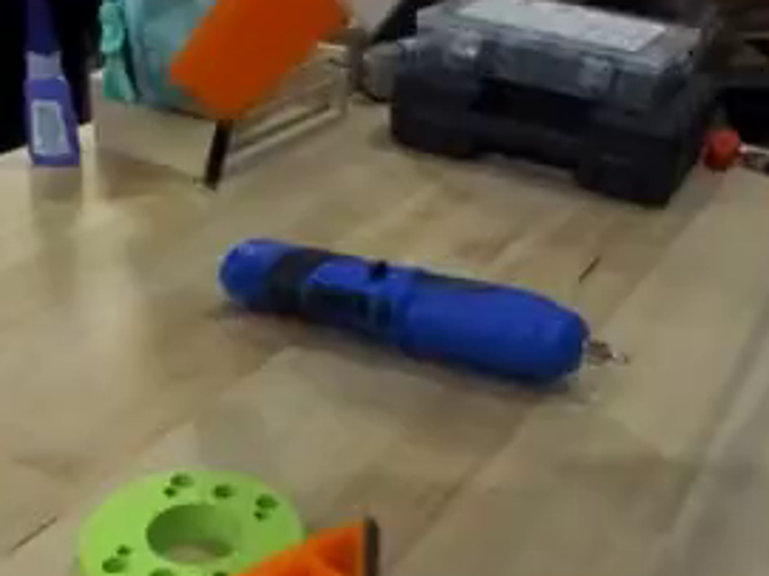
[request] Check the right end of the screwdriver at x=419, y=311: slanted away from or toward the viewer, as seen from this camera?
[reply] toward the viewer
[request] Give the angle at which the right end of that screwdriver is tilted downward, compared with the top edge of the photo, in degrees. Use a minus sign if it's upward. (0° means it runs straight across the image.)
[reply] 14
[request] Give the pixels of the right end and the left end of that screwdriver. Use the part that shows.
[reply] x=616, y=361 and x=221, y=262
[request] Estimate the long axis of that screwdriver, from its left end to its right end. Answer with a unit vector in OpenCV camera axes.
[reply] (0.92, 0.22, -0.33)
